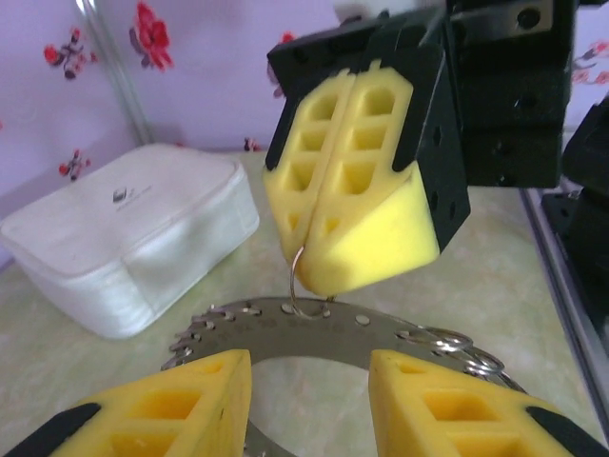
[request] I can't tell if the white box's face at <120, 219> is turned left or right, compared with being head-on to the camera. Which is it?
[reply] Left.
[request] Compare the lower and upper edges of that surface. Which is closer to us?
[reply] The lower edge.
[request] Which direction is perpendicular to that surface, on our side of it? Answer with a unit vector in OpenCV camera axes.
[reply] x=-0.14, y=-0.79, z=-0.60
